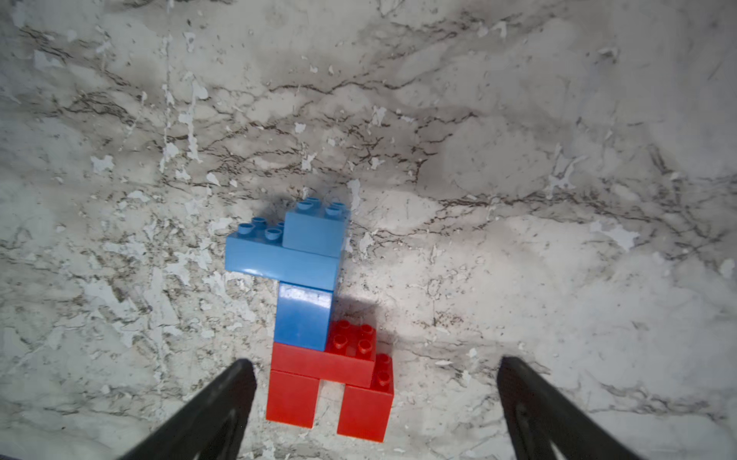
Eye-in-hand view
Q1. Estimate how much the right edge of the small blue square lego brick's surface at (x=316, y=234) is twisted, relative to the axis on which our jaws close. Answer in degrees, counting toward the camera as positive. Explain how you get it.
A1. Normal (right, down, forward): x=-0.03, y=0.26, z=-0.97
Line between the fingertips: x=1.00, y=0.01, z=-0.01
Result: 1

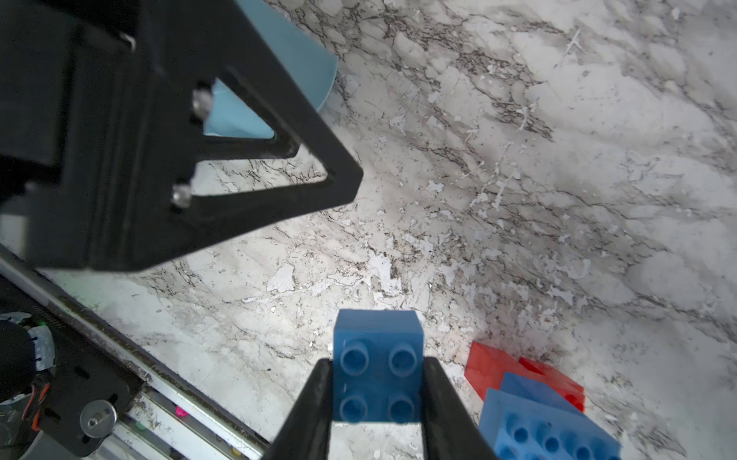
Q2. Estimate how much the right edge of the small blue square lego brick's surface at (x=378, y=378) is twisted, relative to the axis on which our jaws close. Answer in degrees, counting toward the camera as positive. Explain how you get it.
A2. Normal (right, down, forward): x=0.03, y=0.03, z=-1.00
Line between the fingertips: x=1.00, y=0.01, z=-0.01
Result: -2

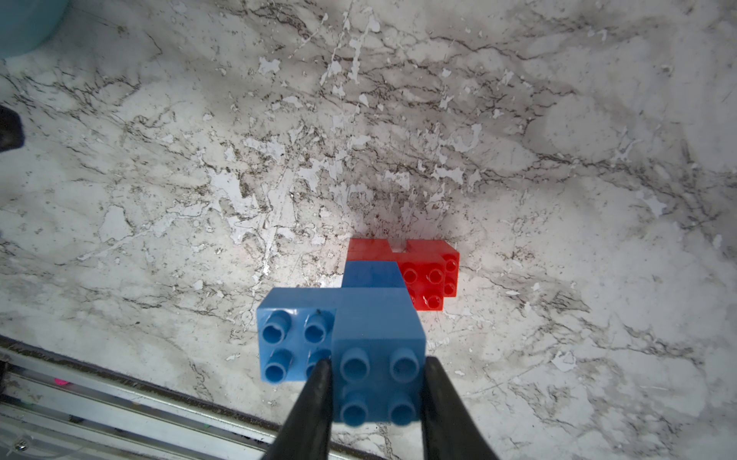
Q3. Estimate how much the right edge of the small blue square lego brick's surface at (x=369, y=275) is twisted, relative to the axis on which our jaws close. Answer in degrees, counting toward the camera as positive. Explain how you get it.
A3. Normal (right, down, forward): x=-0.02, y=-0.97, z=-0.25
Line between the fingertips: x=1.00, y=0.01, z=-0.01
Result: 1

